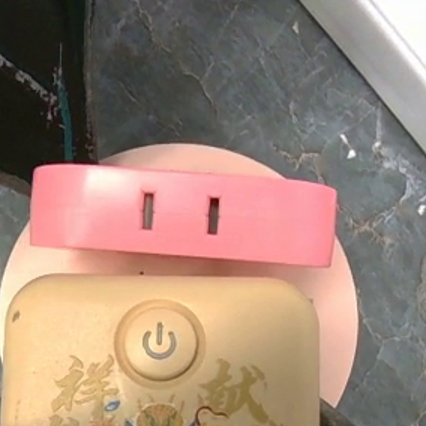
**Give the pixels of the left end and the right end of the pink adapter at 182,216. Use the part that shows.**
30,206 and 335,228

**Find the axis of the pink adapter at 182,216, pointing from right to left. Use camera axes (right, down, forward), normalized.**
(-1.00, -0.08, -0.06)

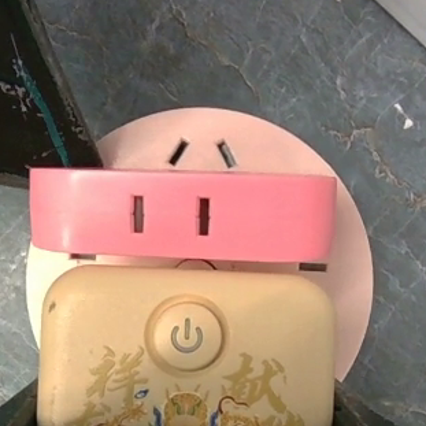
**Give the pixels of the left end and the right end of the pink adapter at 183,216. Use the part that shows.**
31,213 and 334,220

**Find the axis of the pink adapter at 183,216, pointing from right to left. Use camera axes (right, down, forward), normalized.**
(-0.99, -0.03, 0.13)

